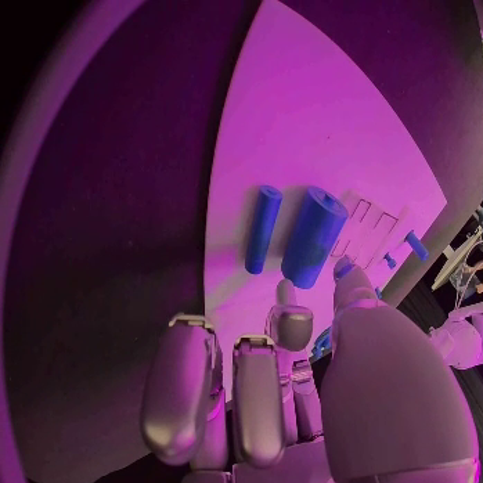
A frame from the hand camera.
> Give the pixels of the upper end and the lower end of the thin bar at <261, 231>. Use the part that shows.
<272, 188> and <252, 274>
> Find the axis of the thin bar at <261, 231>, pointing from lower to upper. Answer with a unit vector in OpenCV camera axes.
(0.15, -0.80, -0.58)
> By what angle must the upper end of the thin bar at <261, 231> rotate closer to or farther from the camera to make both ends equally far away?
turn it farther from the camera by 33 degrees
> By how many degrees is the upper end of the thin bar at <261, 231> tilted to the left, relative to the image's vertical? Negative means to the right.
-13
